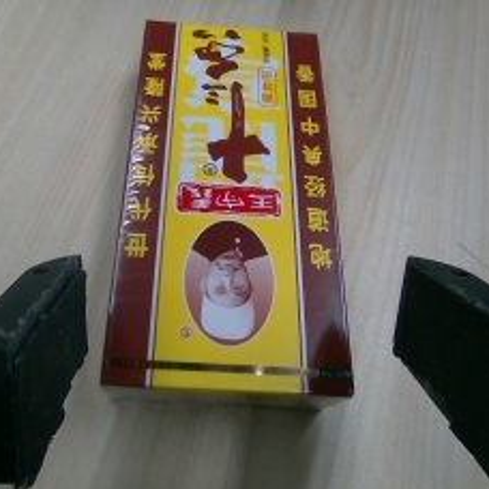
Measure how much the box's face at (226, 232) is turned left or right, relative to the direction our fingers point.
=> right by 5°
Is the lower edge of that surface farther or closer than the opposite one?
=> closer
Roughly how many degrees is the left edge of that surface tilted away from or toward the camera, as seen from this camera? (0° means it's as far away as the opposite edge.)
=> toward by 8°
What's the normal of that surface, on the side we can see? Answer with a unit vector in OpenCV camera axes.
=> x=0.15, y=-0.45, z=-0.88
